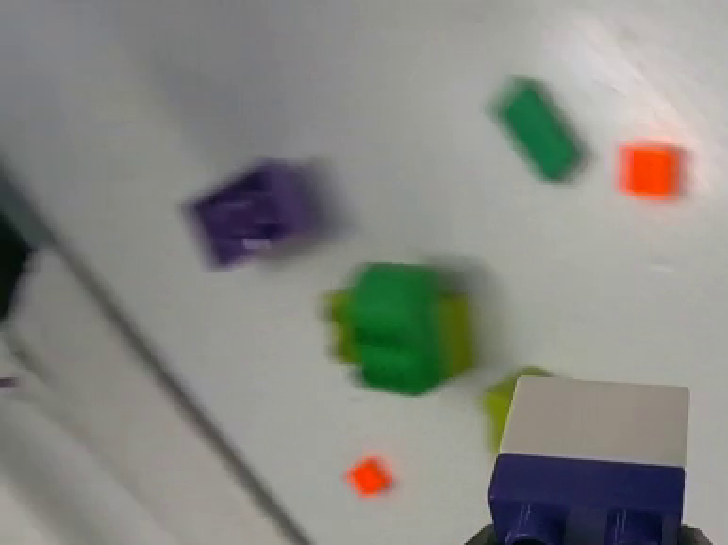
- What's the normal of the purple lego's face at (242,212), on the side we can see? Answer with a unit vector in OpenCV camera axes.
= [-0.68, 0.23, -0.70]
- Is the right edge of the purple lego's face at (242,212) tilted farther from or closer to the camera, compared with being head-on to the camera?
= closer to the camera
